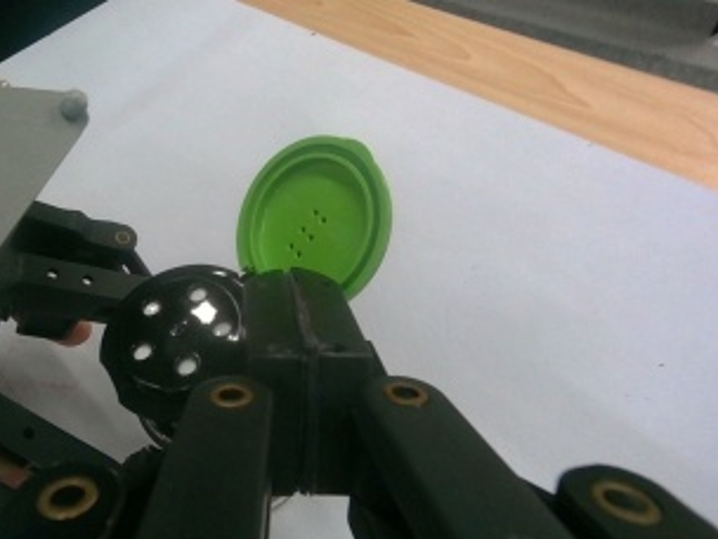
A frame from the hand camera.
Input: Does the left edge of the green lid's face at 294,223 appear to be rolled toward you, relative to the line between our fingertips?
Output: No
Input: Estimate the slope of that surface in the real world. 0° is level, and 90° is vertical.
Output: 45 degrees
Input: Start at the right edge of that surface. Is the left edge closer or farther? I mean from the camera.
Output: Farther
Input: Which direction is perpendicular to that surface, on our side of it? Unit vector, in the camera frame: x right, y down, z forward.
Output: [-0.44, 0.05, -0.90]
